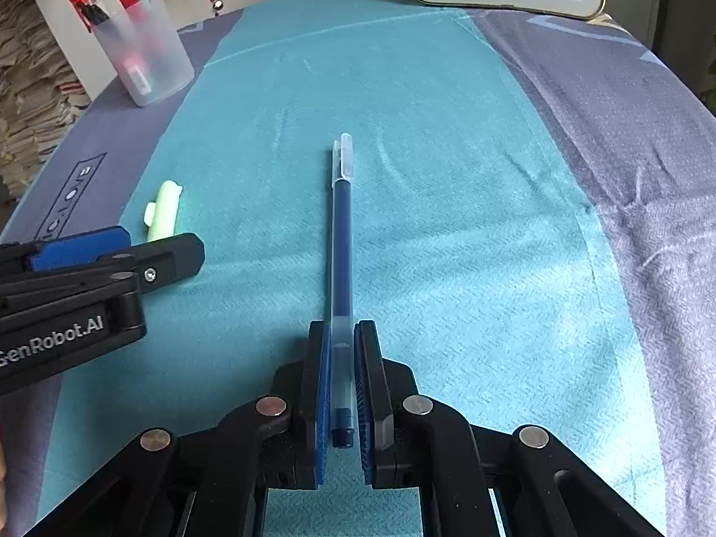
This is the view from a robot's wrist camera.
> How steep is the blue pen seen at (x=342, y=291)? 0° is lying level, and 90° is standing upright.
1°.
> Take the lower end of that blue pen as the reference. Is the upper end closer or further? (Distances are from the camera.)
Further.
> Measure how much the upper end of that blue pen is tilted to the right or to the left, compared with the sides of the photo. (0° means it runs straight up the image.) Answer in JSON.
{"direction": "none", "degrees": 0}
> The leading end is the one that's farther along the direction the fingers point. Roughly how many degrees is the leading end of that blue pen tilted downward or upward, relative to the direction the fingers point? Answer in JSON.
{"direction": "up", "degrees": 37}
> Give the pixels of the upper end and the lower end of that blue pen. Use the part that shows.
(x=341, y=133) and (x=342, y=447)
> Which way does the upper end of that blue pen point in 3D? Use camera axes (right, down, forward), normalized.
(-0.03, -0.84, 0.54)
